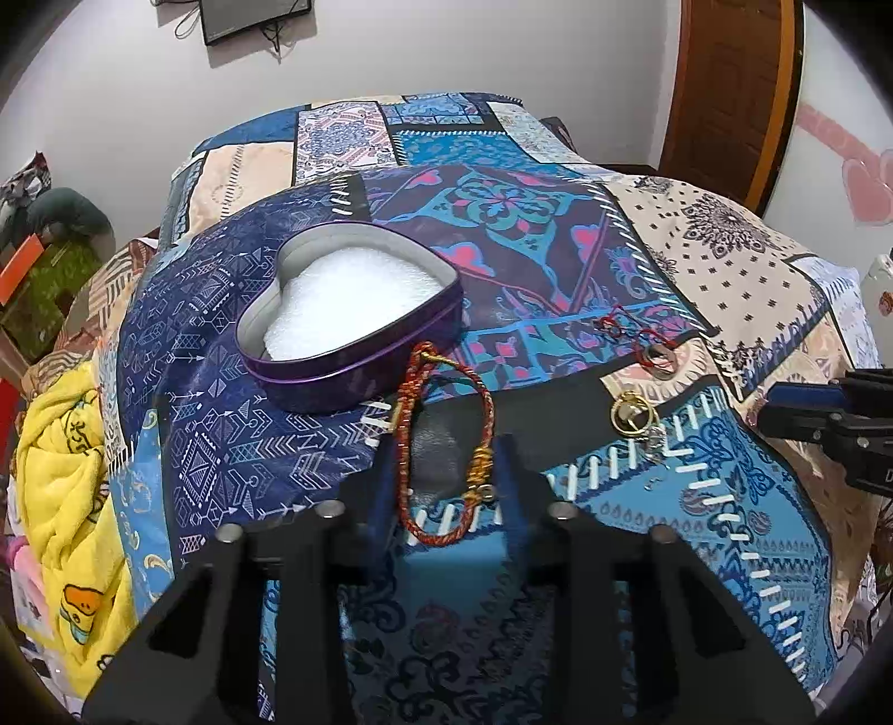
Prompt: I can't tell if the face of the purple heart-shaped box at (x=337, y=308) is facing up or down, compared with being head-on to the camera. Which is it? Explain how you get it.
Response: Normal (right, down, forward): x=-0.14, y=-0.63, z=-0.76
Result: up

